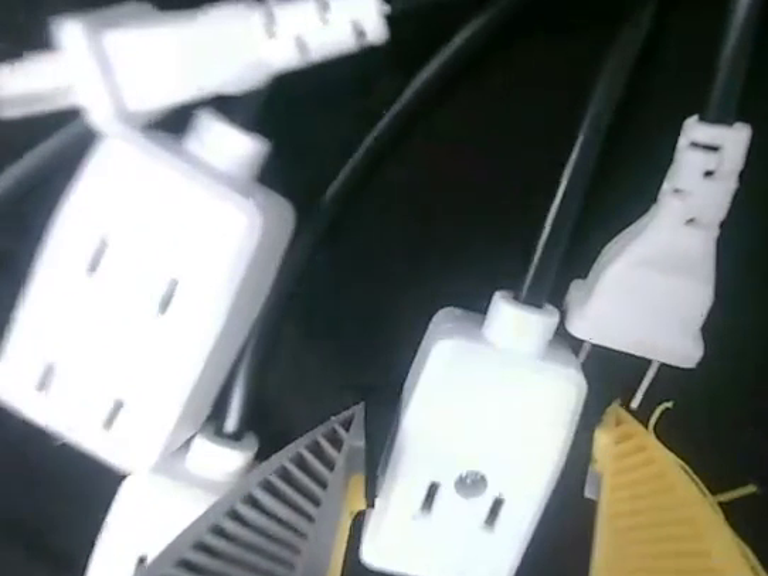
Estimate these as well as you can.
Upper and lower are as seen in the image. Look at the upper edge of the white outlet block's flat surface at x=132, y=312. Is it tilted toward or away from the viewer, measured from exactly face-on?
toward
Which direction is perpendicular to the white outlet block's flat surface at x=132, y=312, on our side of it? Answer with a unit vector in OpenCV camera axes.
x=-0.07, y=0.29, z=-0.96
